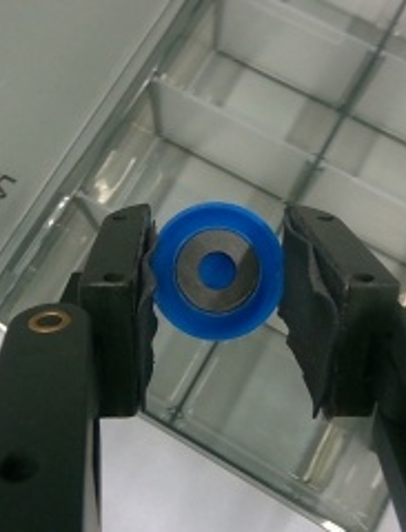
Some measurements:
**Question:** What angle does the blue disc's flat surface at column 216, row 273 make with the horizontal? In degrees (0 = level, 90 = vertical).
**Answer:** 13 degrees.

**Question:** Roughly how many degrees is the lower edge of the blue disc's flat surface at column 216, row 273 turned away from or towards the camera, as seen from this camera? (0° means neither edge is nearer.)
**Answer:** 2 degrees away from the camera.

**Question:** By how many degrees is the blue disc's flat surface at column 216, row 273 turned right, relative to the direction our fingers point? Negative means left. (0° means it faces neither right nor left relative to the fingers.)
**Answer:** -3

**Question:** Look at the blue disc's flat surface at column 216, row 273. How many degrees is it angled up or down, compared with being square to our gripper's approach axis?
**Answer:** 16 degrees up.

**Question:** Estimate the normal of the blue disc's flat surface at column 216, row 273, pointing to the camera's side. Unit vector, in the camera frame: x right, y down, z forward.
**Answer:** (-0.02, 0.02, -1.00)

